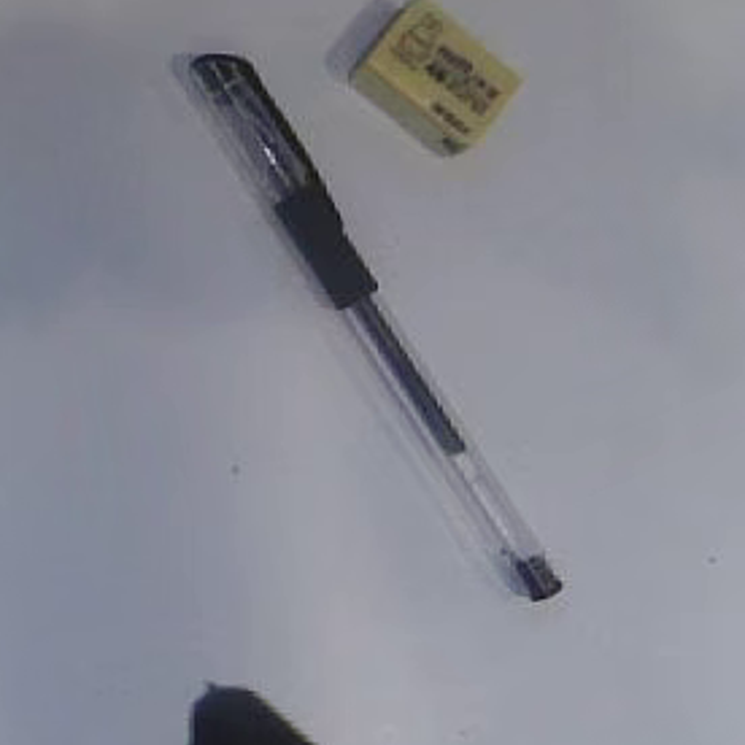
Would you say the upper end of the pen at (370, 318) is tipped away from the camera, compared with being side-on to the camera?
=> No
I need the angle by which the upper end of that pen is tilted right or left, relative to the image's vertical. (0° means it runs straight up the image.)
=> Left by 32 degrees
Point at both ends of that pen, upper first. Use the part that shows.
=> (204, 51) and (546, 599)
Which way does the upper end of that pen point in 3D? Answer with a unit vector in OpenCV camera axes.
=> (-0.50, -0.84, -0.23)
